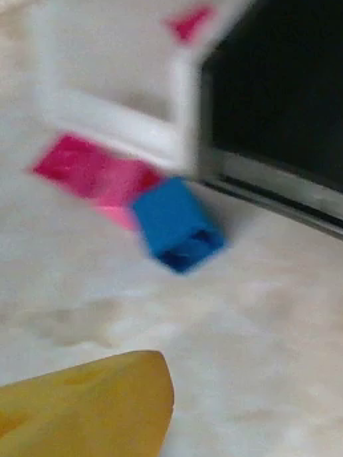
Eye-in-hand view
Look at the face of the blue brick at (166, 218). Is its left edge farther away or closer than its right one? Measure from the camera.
farther away

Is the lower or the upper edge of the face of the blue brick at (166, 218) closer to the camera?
lower

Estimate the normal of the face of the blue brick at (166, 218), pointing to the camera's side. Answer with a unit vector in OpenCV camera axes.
[-0.50, -0.41, -0.77]

